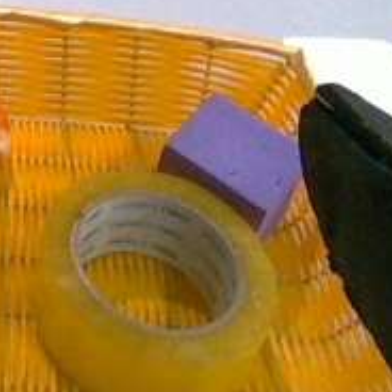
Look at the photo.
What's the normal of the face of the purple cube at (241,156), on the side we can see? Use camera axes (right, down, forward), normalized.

x=0.26, y=-0.62, z=-0.74

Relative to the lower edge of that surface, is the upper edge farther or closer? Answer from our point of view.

farther

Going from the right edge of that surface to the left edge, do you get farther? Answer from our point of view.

nope

